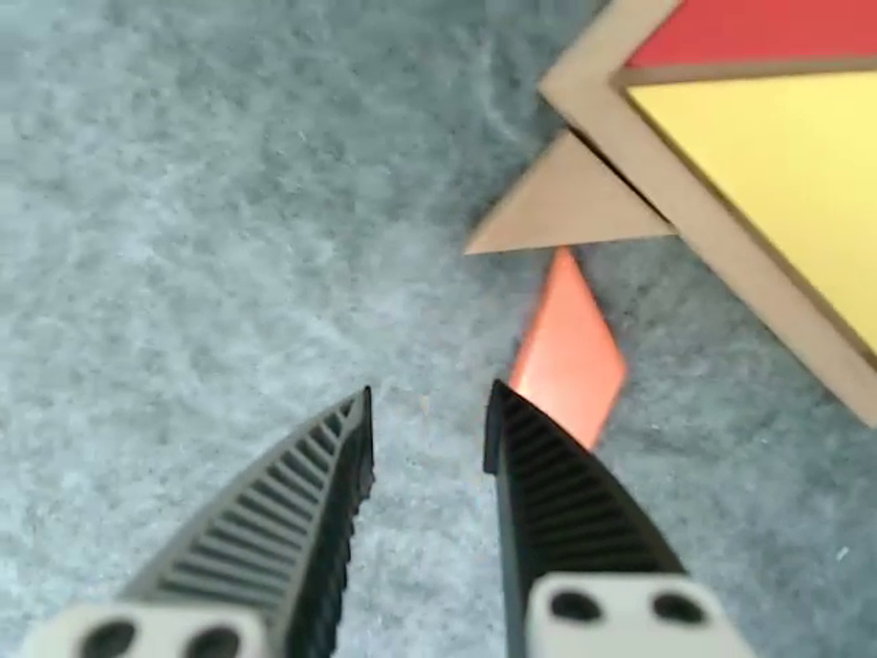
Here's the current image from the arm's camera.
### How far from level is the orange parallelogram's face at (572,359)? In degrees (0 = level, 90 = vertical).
4 degrees

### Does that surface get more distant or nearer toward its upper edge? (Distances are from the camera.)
nearer

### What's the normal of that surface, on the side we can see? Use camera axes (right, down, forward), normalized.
x=0.05, y=0.37, z=-0.93

